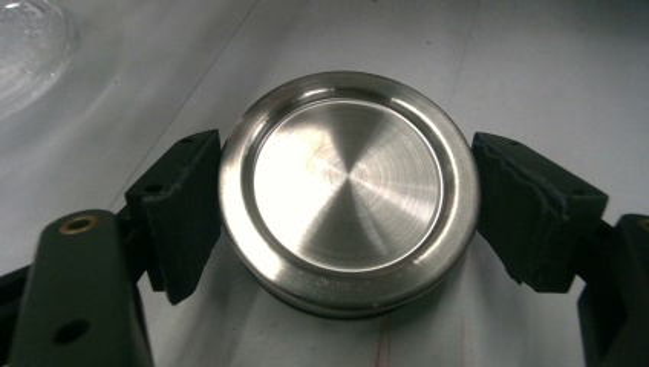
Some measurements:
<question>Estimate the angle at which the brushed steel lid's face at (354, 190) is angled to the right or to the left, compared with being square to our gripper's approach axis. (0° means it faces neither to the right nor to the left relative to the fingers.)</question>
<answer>2 degrees to the right</answer>
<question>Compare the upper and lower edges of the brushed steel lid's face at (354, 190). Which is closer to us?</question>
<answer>the lower edge</answer>
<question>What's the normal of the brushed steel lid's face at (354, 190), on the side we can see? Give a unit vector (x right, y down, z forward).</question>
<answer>x=0.02, y=-0.38, z=-0.93</answer>
